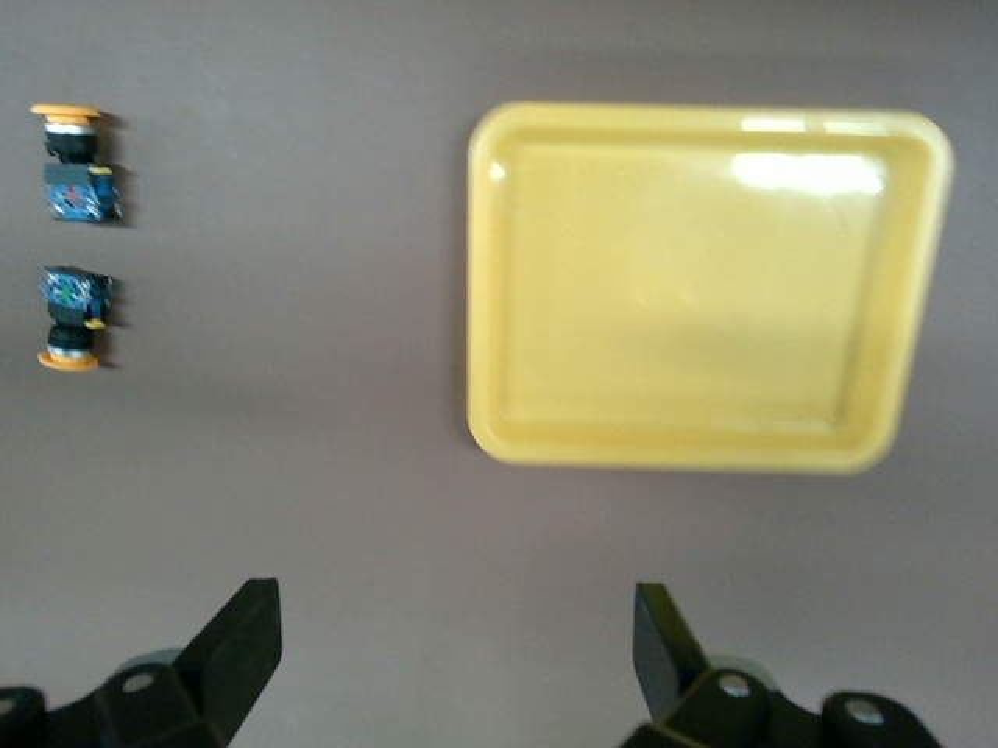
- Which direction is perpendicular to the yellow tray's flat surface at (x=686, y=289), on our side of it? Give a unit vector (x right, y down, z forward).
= x=-0.03, y=0.27, z=-0.96
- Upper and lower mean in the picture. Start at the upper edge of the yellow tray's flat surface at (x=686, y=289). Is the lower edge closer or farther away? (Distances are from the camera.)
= farther away
